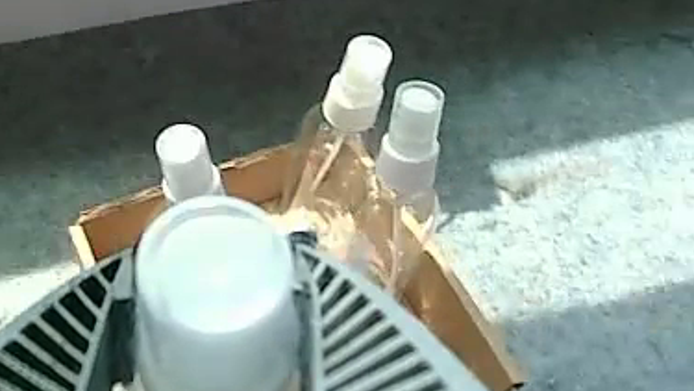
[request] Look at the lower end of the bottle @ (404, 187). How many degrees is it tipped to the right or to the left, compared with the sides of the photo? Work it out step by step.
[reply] Ends: lower (388, 295); upper (421, 80)
Result: Left by 9 degrees.
